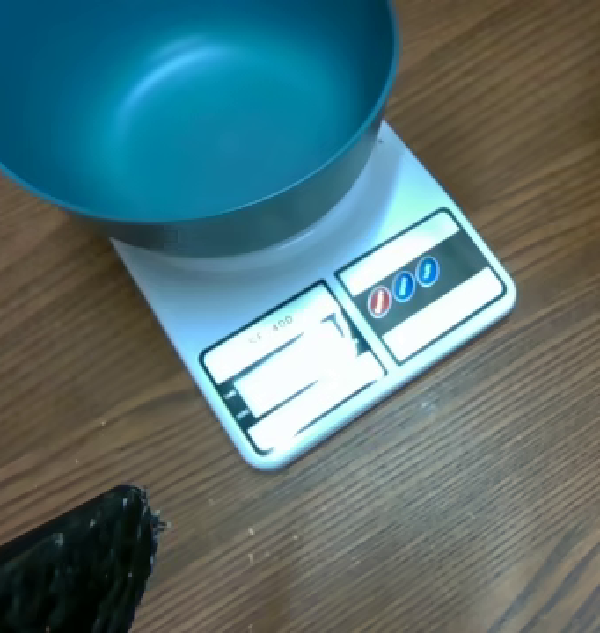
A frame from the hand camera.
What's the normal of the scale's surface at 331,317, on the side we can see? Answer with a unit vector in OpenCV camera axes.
[-0.10, -0.29, -0.95]
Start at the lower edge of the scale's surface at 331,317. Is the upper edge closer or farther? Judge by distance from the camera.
farther
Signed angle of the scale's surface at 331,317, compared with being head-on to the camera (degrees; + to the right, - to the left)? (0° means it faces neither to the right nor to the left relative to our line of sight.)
-3
